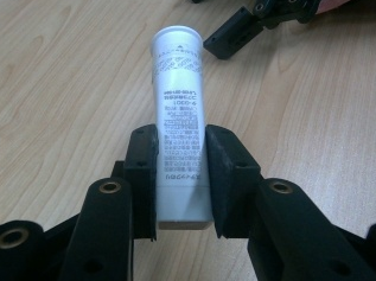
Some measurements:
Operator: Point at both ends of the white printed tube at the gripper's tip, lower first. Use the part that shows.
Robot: (185, 229) and (177, 26)
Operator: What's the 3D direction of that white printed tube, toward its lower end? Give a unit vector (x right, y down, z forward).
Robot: (0.04, 0.93, -0.37)
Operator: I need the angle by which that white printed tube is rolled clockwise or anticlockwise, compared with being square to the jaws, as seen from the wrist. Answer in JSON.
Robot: {"direction": "none", "degrees": 0}
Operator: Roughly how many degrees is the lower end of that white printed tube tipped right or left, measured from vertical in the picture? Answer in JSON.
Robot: {"direction": "right", "degrees": 2}
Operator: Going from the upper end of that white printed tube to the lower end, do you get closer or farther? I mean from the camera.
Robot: Closer
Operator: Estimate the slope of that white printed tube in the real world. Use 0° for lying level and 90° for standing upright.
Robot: 8°
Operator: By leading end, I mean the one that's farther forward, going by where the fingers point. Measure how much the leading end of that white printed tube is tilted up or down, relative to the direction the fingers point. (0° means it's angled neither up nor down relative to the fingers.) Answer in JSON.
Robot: {"direction": "up", "degrees": 51}
